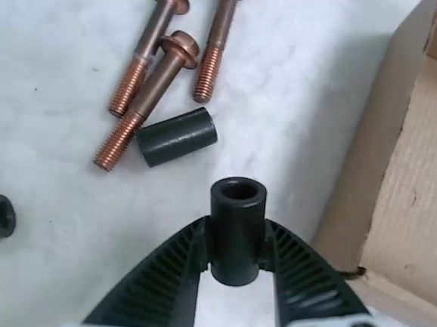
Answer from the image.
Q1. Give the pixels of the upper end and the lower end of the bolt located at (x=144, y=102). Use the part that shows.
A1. (x=189, y=36) and (x=100, y=167)

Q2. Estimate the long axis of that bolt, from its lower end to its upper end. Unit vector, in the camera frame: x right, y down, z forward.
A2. [0.50, -0.84, 0.21]

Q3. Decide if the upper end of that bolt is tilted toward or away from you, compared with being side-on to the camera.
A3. away

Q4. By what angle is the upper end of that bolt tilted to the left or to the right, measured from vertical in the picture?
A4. right by 34°

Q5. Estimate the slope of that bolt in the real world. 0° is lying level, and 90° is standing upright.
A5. 4°

